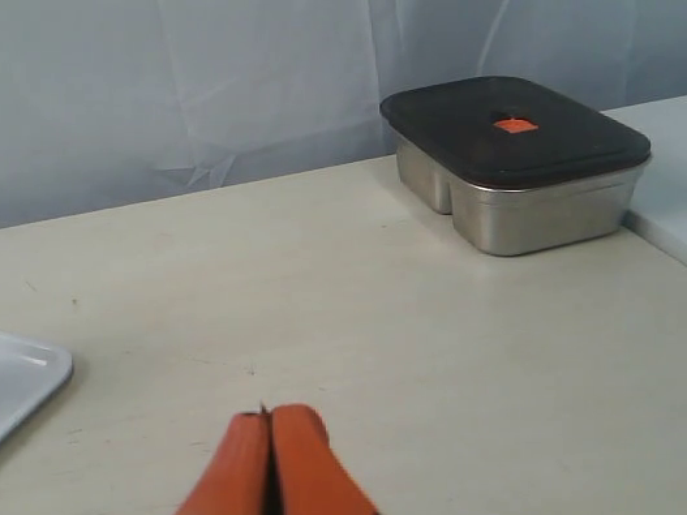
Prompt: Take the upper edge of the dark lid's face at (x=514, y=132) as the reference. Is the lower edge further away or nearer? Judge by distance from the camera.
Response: Nearer.

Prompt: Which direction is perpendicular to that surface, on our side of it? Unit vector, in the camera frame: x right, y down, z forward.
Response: [-0.06, -0.85, -0.52]

